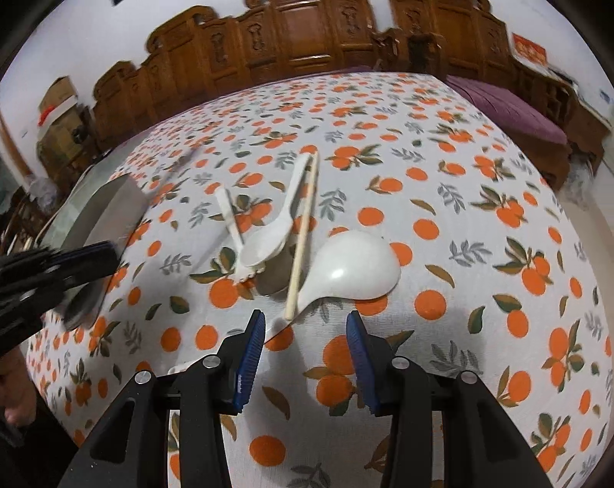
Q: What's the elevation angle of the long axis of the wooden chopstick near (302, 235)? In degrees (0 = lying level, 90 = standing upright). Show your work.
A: Ends: upper (317, 151); lower (287, 320)
Axis, lower to upper (right, down, forward): x=0.11, y=-0.73, z=0.68
Up: x=-0.19, y=-0.60, z=-0.78
Result: 7°.
